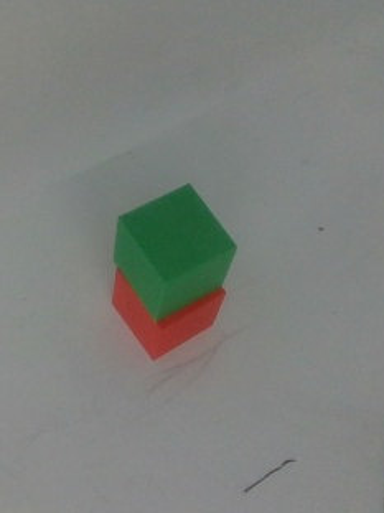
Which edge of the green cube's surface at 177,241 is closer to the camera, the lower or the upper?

lower

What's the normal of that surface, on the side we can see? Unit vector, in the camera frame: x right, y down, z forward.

x=0.12, y=-0.44, z=-0.89

